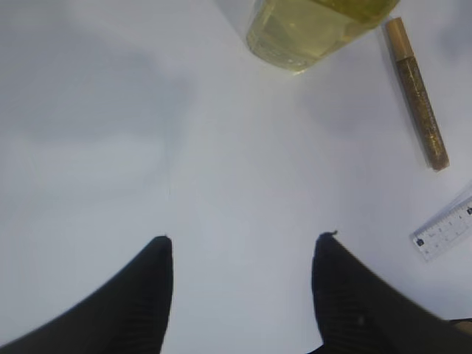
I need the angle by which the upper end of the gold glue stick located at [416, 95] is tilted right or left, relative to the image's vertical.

18° left.

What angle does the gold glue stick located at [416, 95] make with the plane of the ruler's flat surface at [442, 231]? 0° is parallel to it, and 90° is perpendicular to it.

0°.

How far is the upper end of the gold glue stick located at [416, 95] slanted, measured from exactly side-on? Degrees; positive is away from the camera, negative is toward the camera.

-6

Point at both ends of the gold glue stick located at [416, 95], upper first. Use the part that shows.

[391, 20] and [441, 170]

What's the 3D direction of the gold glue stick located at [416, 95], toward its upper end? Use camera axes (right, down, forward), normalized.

[-0.37, -0.92, -0.14]

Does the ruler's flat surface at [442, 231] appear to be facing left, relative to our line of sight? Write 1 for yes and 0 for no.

0

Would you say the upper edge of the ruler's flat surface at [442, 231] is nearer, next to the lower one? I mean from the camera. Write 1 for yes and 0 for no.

1

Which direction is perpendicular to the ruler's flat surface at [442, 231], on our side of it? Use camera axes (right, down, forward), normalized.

[0.13, 0.11, -0.99]

